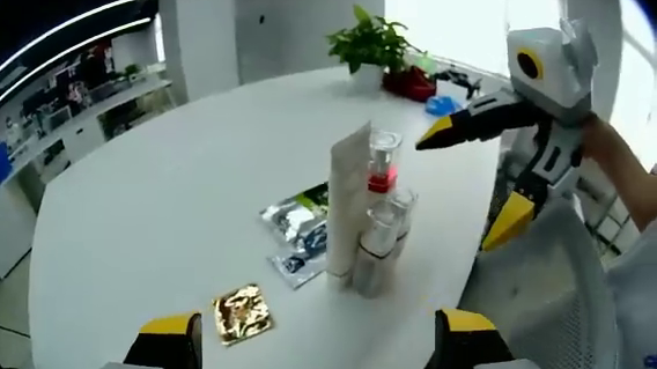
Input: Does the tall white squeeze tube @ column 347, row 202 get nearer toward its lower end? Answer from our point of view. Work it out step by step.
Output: Ends: lower column 338, row 282; upper column 354, row 121
Axis, upper to lower (right, down, forward): (-0.03, 0.83, 0.55)
Result: No.
